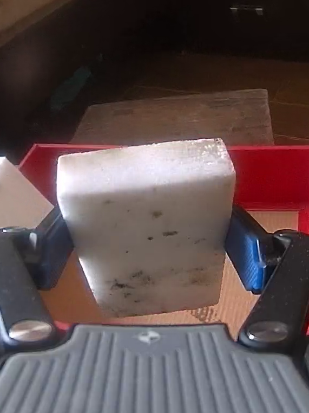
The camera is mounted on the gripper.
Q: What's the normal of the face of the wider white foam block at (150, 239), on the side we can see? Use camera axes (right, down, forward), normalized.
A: (0.08, 0.66, -0.74)
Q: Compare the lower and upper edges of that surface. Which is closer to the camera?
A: The upper edge.
